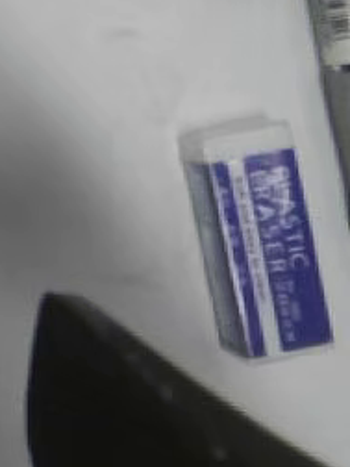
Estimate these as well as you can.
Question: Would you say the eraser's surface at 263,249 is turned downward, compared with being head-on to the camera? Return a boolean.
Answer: true

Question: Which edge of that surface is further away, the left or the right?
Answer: right

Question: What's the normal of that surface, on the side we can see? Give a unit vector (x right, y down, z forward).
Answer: x=0.38, y=0.14, z=-0.92

